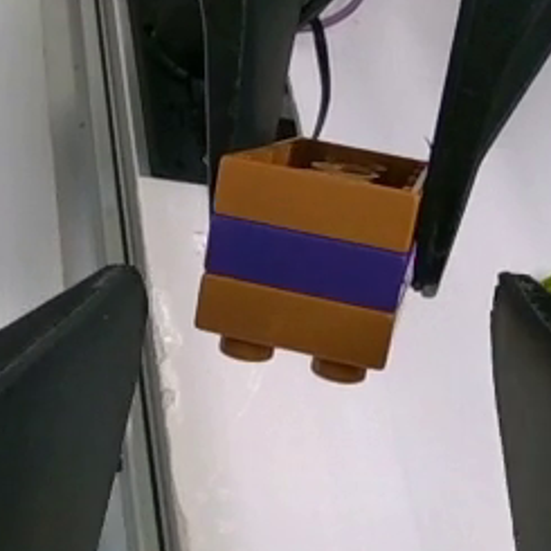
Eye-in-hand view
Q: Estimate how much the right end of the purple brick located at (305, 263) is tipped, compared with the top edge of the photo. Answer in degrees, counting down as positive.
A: 12
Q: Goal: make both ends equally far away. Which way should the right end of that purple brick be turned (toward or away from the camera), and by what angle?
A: Turn it 8 deg away from the camera.
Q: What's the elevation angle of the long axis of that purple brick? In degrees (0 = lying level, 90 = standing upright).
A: 32 deg.
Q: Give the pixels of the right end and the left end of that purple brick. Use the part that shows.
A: (404, 285) and (206, 241)
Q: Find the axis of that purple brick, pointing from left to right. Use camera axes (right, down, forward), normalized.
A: (0.96, 0.22, -0.16)
